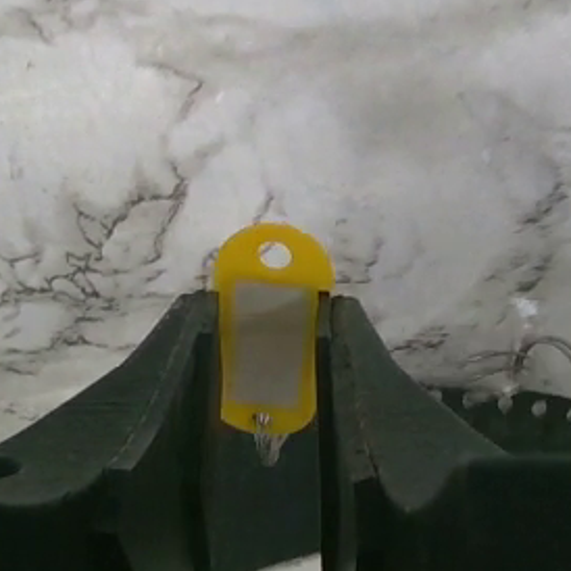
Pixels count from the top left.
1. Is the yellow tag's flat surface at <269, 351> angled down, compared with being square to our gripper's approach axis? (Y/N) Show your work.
Normal (right, down, forward): [-0.03, 0.52, -0.86]
Fingers: [0.02, -0.82, 0.57]
Result: N
